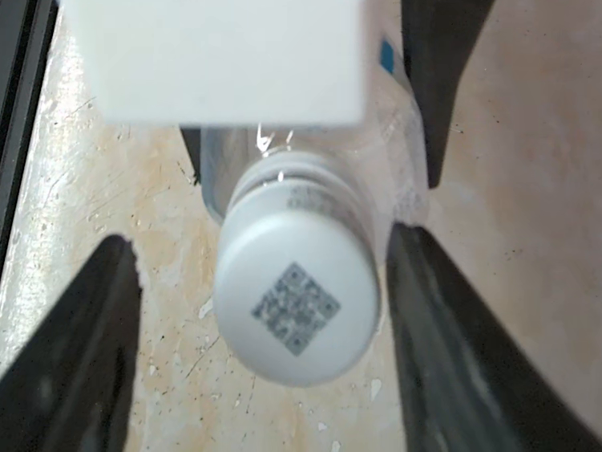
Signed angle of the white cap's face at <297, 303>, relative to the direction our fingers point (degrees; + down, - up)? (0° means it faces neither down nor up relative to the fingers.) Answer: -20
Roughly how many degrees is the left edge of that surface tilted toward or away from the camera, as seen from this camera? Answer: Away from the camera by 5 degrees.
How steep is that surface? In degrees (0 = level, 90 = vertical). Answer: 32 degrees.
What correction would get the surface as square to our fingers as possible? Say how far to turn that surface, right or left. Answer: Turn it right by 7 degrees.
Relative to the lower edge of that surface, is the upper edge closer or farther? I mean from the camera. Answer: Closer.
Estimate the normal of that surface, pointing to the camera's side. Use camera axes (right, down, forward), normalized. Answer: x=-0.06, y=0.53, z=-0.85
